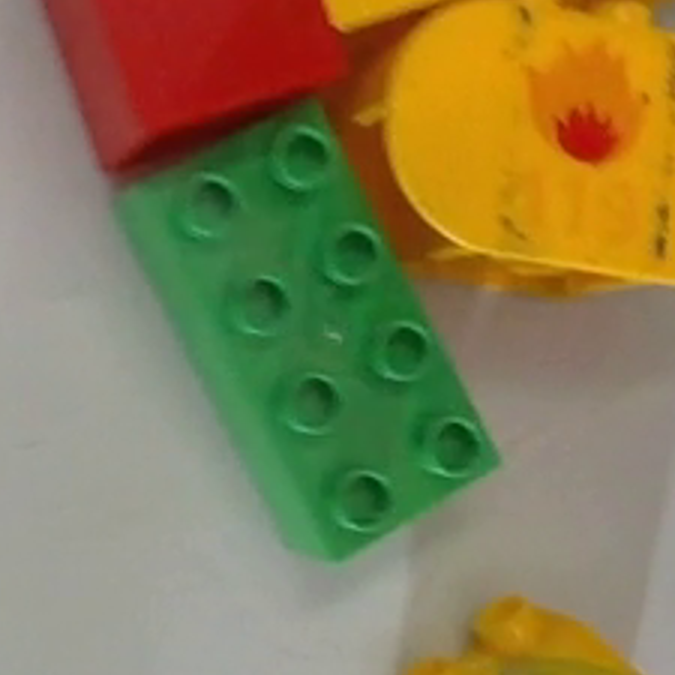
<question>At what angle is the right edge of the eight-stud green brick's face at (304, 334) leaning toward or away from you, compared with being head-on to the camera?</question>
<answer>away by 19 degrees</answer>
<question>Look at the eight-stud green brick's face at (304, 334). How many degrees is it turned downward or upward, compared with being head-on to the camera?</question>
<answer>up by 2 degrees</answer>
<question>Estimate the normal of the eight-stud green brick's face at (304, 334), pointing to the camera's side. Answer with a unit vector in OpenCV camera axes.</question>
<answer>(0.35, -0.03, -0.94)</answer>
